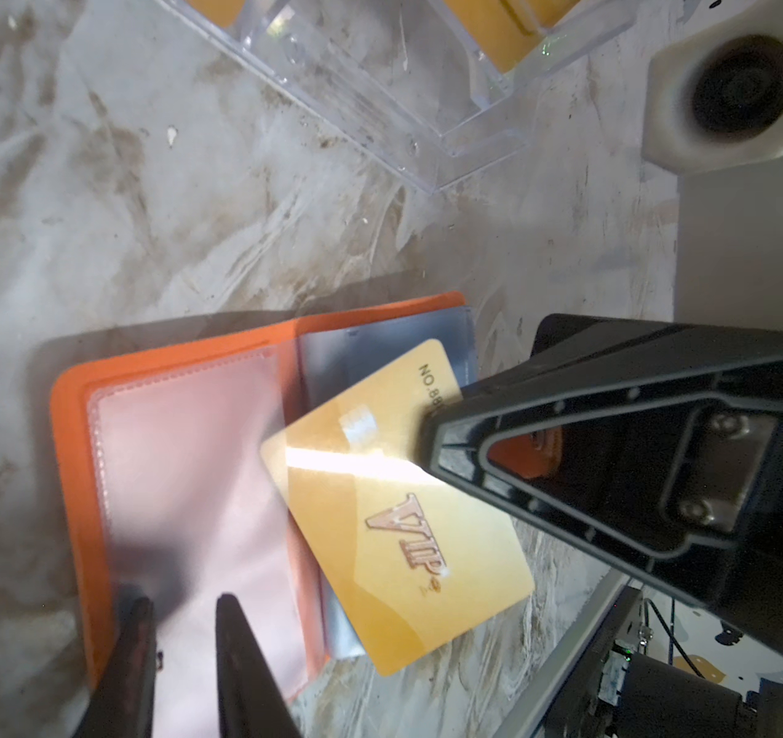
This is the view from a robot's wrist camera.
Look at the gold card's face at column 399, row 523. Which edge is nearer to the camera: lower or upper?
Upper.
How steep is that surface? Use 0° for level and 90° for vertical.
28 degrees.
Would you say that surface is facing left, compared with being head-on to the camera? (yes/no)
No.
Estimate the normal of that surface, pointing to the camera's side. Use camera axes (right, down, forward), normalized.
[0.52, 0.15, -0.84]
